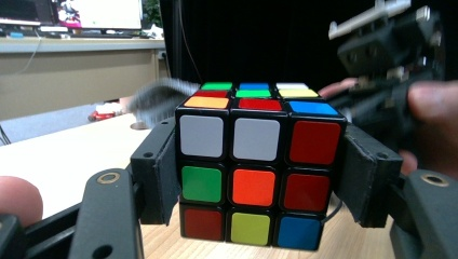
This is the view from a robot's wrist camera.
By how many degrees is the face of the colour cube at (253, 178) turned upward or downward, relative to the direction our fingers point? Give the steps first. Normal (right, down, forward): (-0.12, 0.29, -0.95)
Fingers: (0.00, -0.30, 0.95)
Result: Upward by 1 deg.
